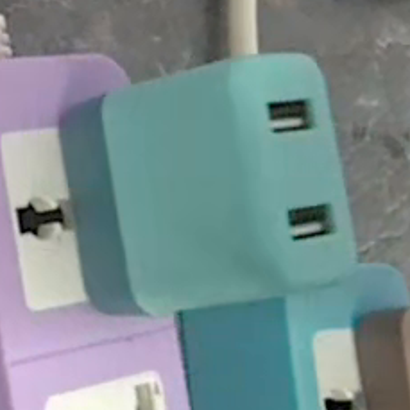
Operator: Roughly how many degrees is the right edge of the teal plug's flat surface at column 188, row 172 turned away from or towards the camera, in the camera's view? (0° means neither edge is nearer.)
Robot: 37° towards the camera
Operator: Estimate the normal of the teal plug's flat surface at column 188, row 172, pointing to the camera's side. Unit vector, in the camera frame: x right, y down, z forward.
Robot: x=-0.59, y=0.07, z=-0.80
